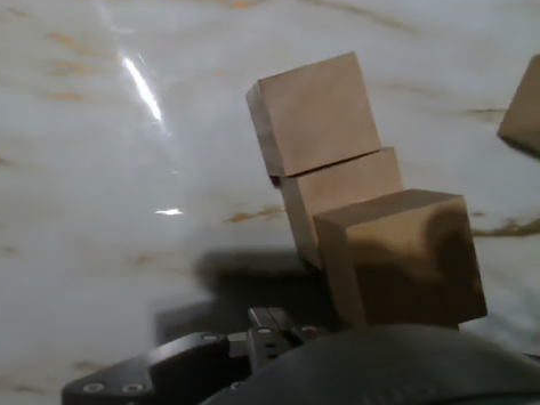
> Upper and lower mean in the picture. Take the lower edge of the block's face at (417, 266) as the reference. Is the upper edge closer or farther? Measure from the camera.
closer
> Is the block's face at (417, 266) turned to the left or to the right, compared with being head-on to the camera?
to the right
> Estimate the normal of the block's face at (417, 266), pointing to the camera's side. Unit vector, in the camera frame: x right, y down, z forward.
[0.23, 0.13, -0.96]
